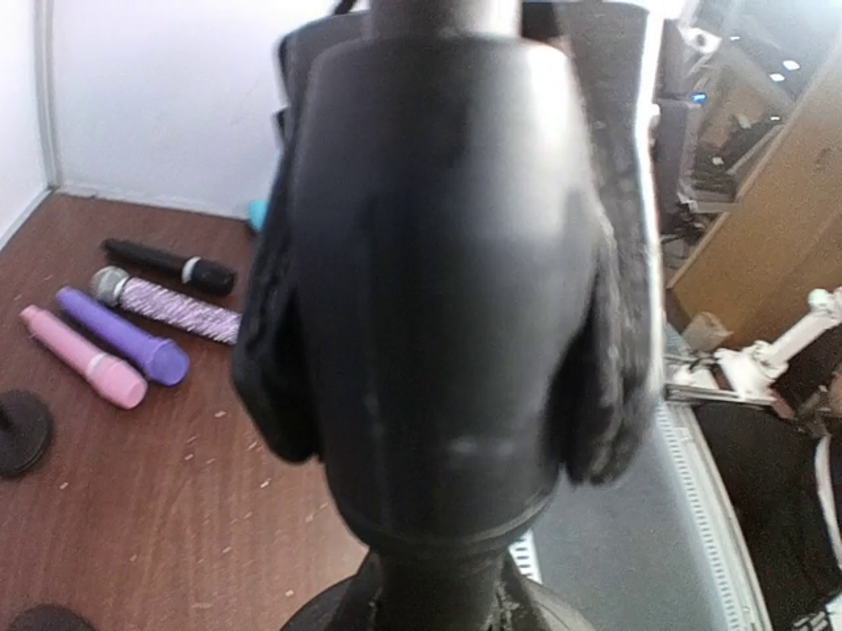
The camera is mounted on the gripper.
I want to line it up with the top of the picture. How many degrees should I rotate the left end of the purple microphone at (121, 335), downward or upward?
turn it 33° down
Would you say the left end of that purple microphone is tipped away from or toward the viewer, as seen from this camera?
away
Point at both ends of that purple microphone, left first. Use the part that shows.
(58, 291) and (185, 376)
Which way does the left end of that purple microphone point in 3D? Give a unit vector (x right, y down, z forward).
x=-0.91, y=-0.39, z=0.11
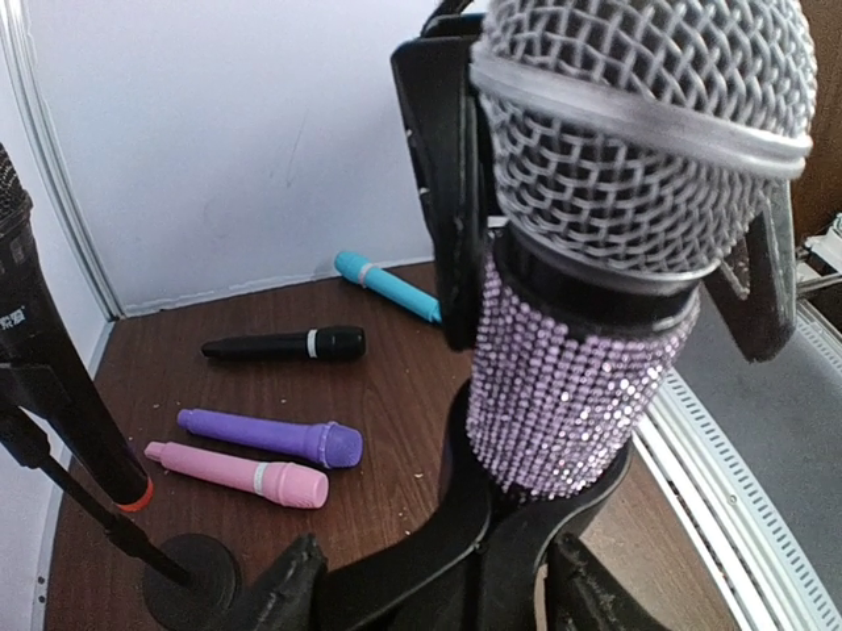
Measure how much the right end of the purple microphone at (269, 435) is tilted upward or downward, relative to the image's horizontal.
10° down
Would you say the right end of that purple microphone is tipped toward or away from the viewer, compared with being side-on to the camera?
toward
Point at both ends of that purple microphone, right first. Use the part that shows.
(362, 450) and (178, 416)
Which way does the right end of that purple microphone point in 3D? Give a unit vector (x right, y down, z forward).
x=0.97, y=0.05, z=-0.23
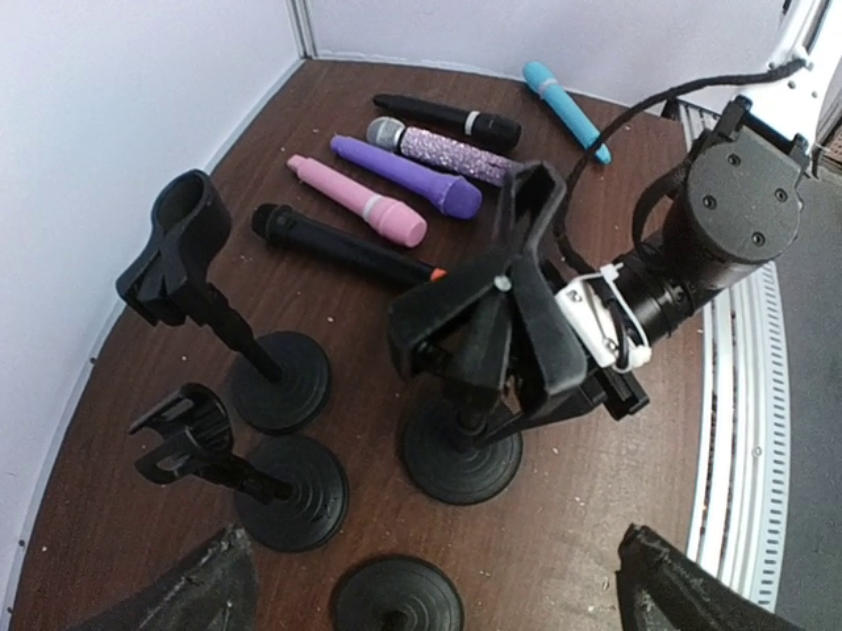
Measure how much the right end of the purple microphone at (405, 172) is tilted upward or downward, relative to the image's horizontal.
26° down
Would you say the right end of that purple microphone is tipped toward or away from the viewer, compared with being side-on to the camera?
toward
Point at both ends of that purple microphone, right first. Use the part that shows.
(477, 208) and (332, 139)
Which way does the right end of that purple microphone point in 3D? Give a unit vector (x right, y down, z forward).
x=0.75, y=0.52, z=-0.41
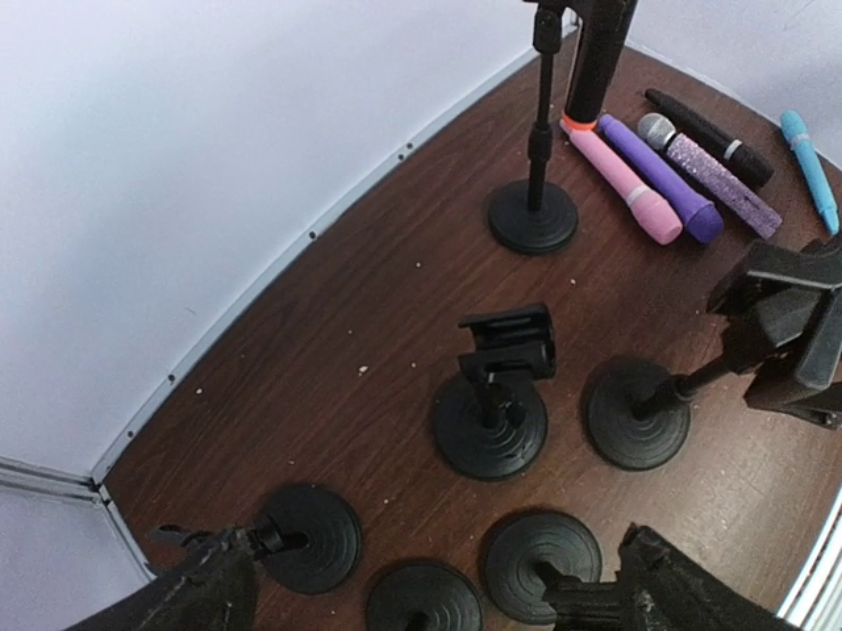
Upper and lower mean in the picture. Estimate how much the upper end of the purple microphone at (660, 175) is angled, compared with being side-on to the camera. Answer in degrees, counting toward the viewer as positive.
-31
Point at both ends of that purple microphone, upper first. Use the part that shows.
(600, 118) and (716, 237)
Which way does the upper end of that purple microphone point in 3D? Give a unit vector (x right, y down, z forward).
x=-0.34, y=-0.78, z=0.53
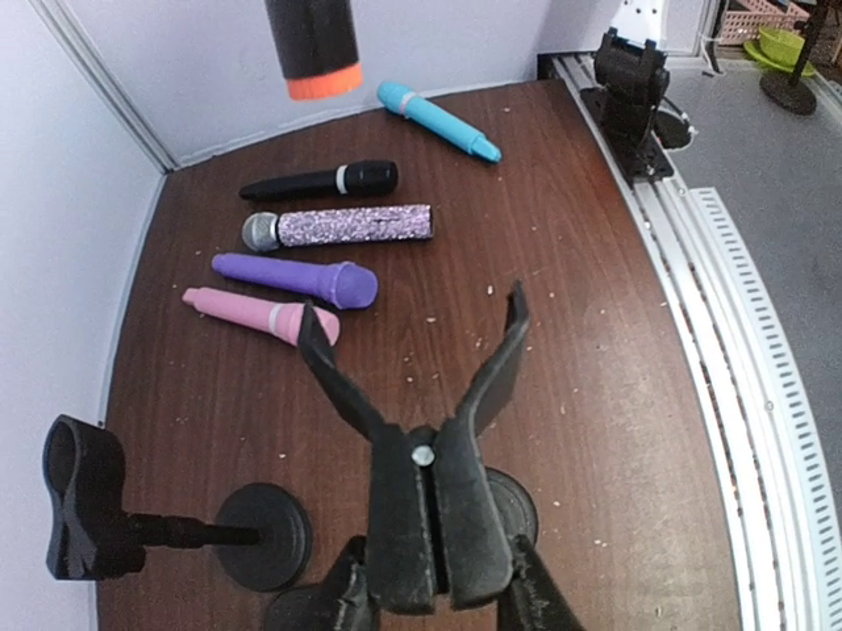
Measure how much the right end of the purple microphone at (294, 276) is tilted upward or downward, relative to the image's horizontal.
11° down
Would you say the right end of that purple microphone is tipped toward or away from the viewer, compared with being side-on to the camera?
toward
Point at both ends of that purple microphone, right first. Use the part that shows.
(376, 293) and (212, 260)
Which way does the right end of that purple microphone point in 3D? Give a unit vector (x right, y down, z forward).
x=0.90, y=0.20, z=-0.39
